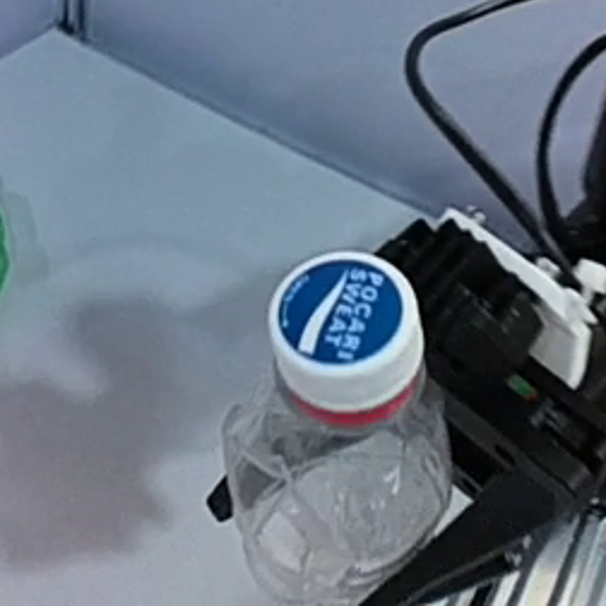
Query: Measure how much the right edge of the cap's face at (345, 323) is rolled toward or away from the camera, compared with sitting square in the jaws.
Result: toward the camera by 8°
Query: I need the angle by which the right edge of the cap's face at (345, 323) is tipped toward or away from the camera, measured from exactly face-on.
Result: toward the camera by 8°
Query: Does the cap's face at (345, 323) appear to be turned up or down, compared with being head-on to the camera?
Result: up
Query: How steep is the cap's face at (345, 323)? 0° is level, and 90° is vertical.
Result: 21°
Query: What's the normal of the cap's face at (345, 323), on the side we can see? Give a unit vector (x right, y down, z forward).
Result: x=-0.16, y=-0.46, z=-0.88
